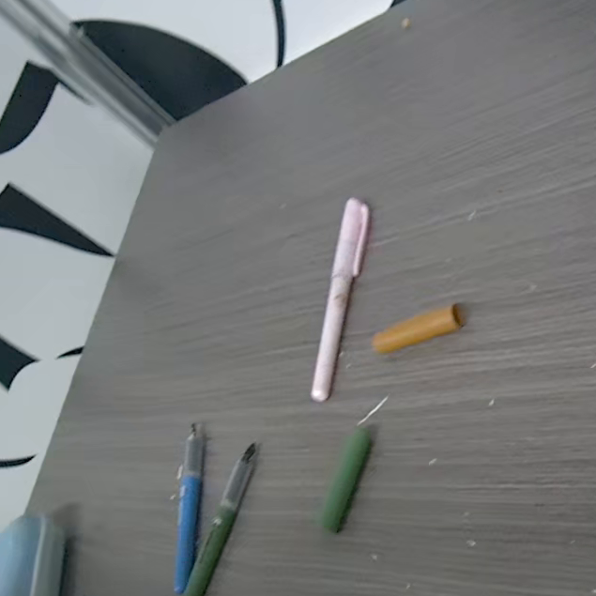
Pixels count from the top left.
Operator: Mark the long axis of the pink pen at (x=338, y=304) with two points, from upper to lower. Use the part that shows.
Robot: (x=360, y=199) and (x=317, y=402)
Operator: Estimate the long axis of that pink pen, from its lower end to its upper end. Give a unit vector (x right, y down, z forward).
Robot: (0.24, -0.84, 0.48)
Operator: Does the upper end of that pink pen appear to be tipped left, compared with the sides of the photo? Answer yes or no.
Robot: no
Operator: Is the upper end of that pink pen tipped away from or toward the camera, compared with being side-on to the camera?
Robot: away
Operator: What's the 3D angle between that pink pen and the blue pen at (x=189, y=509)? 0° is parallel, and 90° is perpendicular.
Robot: 19 deg
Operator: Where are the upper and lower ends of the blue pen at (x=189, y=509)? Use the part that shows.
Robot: (x=196, y=425) and (x=182, y=594)
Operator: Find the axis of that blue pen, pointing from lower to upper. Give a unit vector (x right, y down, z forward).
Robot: (0.03, -0.71, 0.70)
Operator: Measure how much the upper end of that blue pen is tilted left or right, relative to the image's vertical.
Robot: 5 deg right
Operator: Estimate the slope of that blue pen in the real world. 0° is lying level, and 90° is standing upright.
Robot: 0 deg
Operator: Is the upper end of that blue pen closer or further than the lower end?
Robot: further
